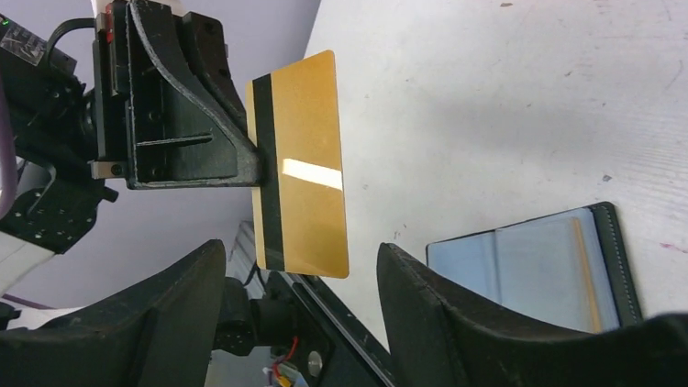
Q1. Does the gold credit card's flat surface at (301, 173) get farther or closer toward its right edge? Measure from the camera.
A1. Closer.

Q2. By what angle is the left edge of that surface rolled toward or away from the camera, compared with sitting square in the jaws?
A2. Away from the camera by 42°.

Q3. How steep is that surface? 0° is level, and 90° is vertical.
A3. 21°.

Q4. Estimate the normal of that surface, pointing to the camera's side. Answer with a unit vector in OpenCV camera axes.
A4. x=-0.59, y=0.00, z=-0.81

